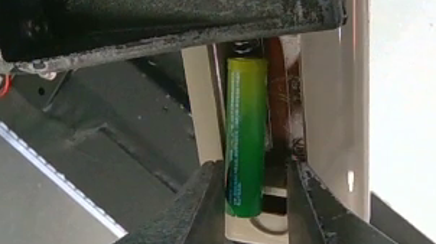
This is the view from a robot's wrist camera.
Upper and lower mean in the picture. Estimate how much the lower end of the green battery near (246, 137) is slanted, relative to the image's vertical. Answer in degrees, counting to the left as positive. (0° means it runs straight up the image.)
2
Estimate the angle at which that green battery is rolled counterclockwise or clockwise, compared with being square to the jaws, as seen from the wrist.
CW by 4 deg.
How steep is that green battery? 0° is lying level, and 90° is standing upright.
1 deg.
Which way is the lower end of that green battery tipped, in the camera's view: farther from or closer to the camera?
Farther.
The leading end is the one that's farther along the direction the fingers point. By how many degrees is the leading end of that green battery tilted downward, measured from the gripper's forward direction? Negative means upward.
-54
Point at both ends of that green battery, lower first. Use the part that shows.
(243, 217) and (249, 58)
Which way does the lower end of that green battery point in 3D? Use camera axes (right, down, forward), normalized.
x=-0.02, y=0.96, z=0.29
